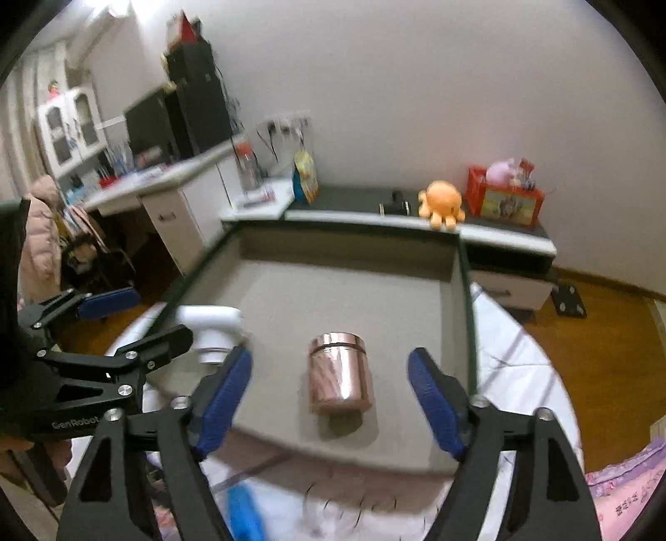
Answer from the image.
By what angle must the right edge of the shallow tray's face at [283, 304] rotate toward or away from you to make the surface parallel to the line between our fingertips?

Turn it away from me by 6 deg.

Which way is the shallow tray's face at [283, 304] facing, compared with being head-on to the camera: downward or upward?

Upward.

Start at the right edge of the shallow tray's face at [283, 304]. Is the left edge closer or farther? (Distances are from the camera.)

Farther.

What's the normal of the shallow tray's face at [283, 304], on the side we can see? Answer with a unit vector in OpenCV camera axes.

(-0.10, -0.75, -0.66)

